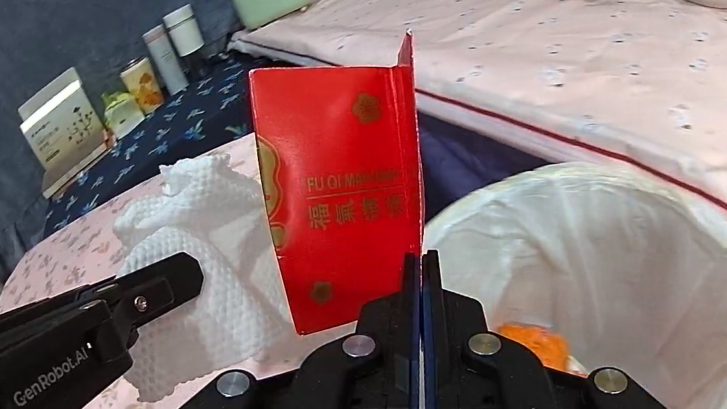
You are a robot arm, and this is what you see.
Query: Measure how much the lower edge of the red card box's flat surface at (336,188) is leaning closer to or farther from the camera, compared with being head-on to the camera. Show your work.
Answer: Normal (right, down, forward): [0.09, 0.22, -0.97]
Result: 10 degrees farther from the camera
